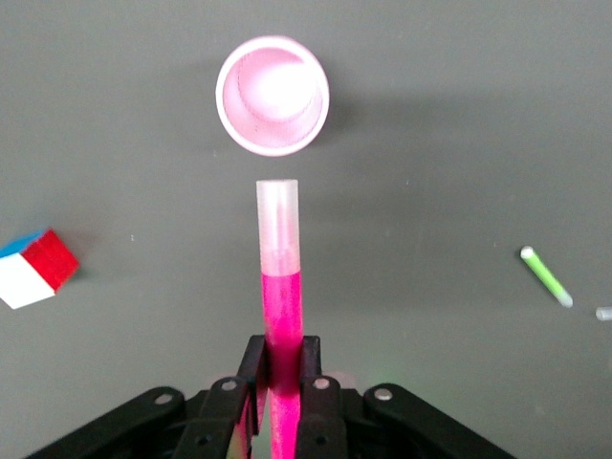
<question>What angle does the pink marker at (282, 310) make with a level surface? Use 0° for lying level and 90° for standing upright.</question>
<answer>24 degrees.</answer>
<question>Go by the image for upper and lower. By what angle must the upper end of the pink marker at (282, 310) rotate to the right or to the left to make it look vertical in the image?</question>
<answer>Turn it right by 2 degrees.</answer>
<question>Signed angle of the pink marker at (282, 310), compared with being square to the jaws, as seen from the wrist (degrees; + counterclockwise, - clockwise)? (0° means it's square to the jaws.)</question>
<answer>0</answer>
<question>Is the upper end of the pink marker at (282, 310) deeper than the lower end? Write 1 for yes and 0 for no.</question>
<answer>0</answer>
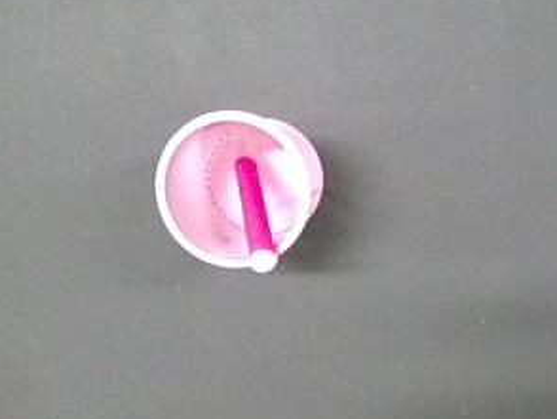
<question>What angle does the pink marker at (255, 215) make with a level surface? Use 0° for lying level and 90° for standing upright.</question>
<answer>52 degrees.</answer>
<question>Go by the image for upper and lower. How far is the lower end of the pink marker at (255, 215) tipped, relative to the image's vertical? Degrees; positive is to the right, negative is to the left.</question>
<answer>11</answer>
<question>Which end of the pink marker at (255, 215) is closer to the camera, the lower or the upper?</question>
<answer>Lower.</answer>
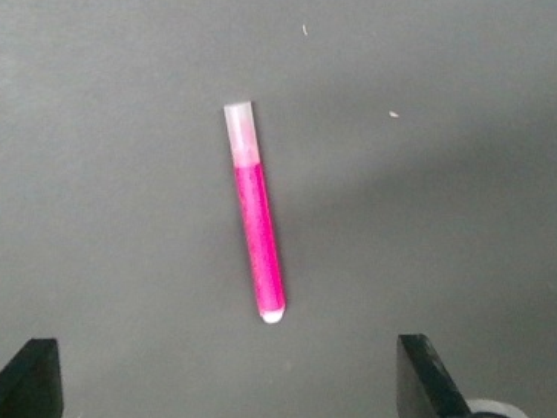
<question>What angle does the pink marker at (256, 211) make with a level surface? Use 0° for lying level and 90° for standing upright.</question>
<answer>0 degrees.</answer>
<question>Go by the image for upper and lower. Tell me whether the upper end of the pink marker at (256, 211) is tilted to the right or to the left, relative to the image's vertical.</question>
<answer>Left.</answer>
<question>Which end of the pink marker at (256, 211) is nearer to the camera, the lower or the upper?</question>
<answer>Upper.</answer>
